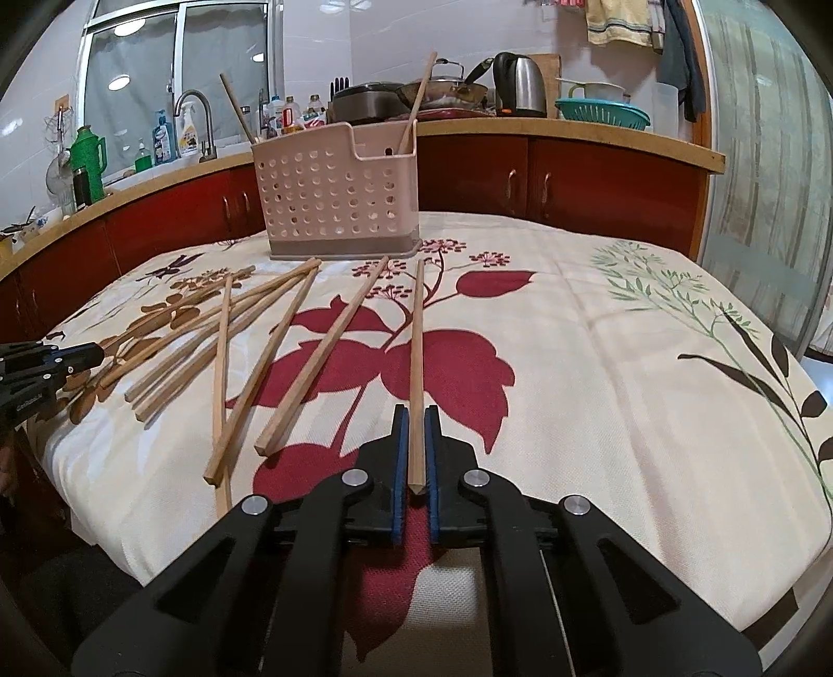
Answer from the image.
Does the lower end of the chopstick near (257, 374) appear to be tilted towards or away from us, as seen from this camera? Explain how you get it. Ends: lower (209, 483); upper (316, 270)
Axis, upper to lower (right, down, forward): x=0.05, y=0.54, z=-0.84
Result: Towards us
